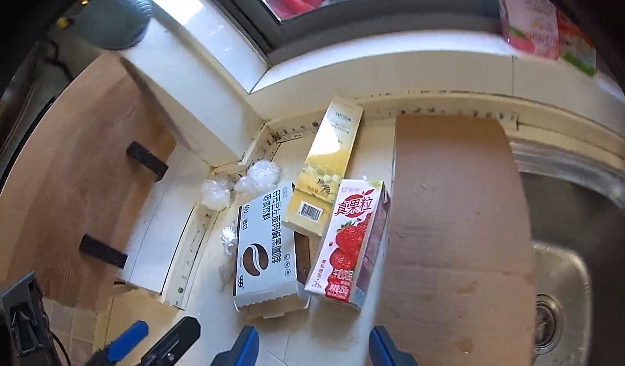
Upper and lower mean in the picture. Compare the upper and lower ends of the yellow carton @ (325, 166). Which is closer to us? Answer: The lower end
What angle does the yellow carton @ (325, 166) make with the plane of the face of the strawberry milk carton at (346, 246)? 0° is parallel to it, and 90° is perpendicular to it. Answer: 0°
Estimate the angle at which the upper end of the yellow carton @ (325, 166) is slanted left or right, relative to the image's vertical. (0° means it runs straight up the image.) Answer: 19° right
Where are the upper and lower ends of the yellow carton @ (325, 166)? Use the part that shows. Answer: (348, 101) and (302, 234)
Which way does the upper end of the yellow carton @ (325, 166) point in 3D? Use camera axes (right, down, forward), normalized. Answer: [0.28, -0.80, 0.53]
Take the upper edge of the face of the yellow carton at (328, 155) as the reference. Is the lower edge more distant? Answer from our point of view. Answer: No
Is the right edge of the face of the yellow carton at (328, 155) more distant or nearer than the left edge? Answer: More distant
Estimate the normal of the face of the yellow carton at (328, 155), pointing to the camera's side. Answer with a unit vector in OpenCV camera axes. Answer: [0.32, -0.45, -0.83]
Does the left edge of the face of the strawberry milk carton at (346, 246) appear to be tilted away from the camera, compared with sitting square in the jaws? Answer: Yes
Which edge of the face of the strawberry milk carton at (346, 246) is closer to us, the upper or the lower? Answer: The lower edge
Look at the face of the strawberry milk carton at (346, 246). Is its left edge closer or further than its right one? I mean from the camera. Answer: Further
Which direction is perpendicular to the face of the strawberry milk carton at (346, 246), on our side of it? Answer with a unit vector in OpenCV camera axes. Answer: [-0.45, -0.60, -0.66]
